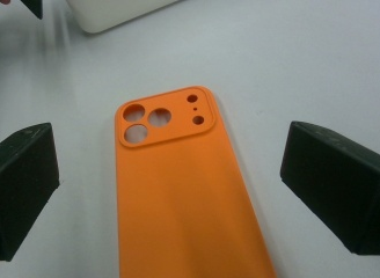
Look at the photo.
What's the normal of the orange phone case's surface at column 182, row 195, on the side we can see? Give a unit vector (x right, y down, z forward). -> x=-0.10, y=-0.54, z=-0.84
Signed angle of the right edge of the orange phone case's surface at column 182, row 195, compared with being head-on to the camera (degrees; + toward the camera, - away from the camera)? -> 7
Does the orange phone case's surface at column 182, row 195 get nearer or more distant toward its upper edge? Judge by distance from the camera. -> More distant.
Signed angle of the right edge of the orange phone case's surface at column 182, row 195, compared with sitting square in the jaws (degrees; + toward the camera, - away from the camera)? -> 13
